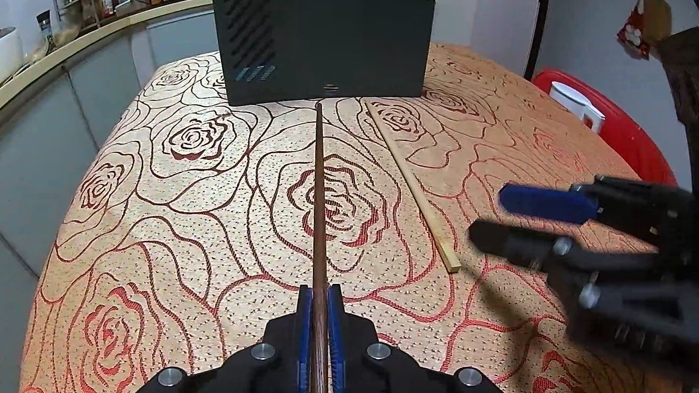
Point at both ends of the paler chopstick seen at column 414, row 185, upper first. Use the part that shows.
column 365, row 102 and column 456, row 272
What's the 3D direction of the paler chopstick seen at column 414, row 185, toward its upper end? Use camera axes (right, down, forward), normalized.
(-0.18, -0.65, 0.74)
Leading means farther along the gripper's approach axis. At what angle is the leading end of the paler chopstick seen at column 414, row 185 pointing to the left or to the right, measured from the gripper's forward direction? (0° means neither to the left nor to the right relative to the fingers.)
6° to the left.
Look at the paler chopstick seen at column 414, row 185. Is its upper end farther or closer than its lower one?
Farther.
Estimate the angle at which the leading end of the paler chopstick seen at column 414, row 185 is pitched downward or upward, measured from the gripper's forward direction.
30° upward.
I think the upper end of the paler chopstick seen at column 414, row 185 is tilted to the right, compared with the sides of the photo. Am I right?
Nope.
